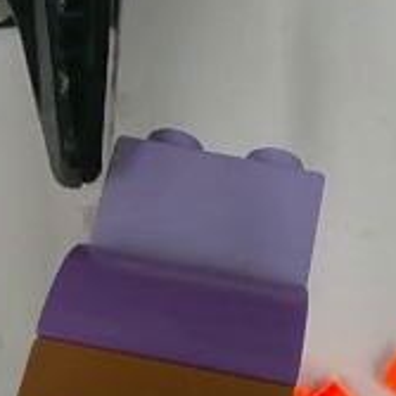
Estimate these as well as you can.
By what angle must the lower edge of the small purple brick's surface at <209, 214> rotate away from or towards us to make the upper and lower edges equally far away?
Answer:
Turn it away from us by 31°.
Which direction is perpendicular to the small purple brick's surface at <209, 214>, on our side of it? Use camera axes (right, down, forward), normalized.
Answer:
[0.04, -0.52, -0.85]
